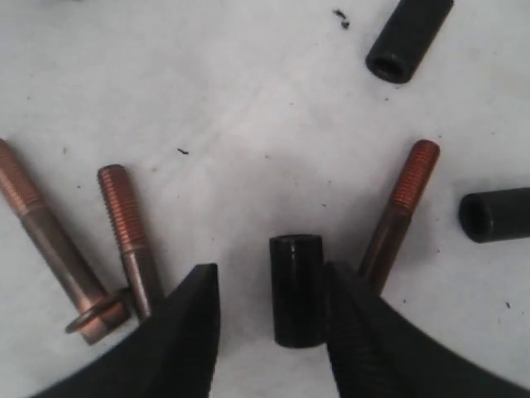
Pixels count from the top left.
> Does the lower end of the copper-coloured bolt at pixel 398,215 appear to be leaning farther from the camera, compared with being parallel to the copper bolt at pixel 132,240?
No.
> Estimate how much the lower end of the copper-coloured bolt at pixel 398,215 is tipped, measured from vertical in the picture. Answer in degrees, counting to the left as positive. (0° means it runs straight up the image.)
24
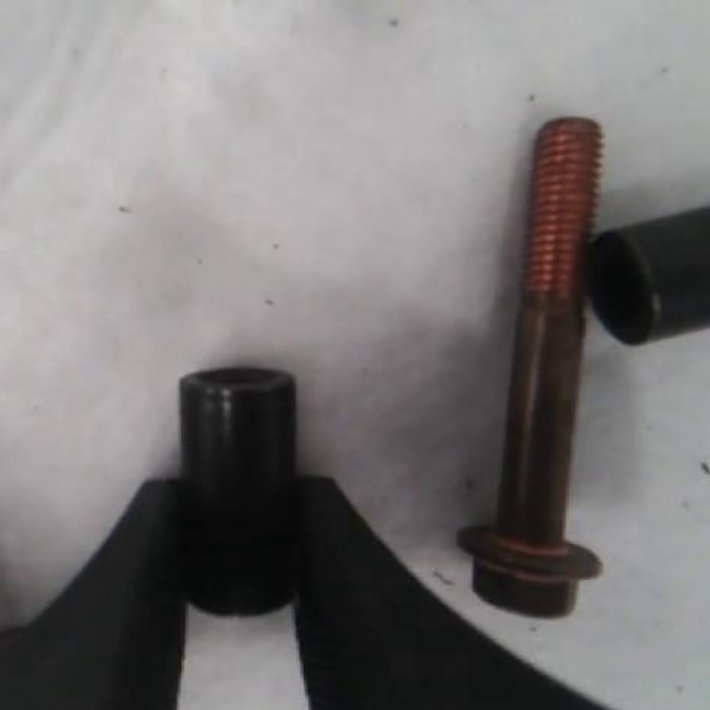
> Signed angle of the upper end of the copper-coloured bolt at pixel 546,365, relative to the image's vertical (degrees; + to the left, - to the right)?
-6
